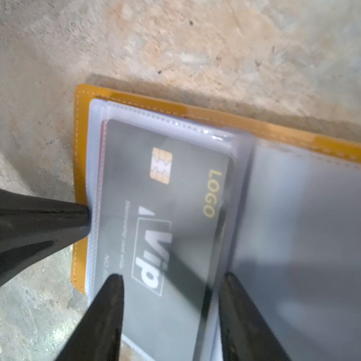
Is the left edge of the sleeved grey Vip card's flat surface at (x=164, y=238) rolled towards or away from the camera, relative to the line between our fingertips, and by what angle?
Away from the camera by 35 deg.
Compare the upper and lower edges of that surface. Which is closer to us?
The upper edge.
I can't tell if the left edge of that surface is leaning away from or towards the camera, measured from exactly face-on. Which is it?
Away from the camera.
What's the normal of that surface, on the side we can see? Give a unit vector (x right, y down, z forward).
[-0.52, 0.24, -0.82]
